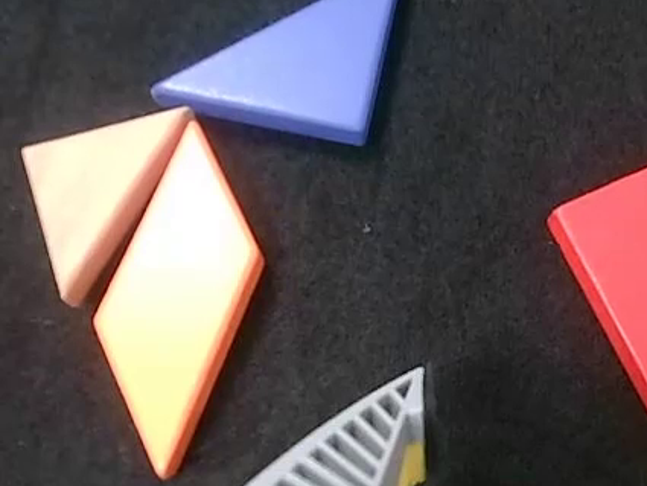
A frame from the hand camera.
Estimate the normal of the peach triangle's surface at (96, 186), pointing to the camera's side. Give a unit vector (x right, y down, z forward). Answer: x=-0.08, y=-0.34, z=-0.94
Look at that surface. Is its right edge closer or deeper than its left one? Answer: Closer
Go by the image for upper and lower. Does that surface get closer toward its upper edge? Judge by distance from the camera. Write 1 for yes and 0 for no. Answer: 0
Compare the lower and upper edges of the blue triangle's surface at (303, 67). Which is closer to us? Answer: The lower edge
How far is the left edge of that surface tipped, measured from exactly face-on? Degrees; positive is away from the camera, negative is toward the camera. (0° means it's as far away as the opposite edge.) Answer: 7
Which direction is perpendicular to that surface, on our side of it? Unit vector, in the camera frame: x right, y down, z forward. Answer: x=-0.10, y=-0.38, z=-0.92
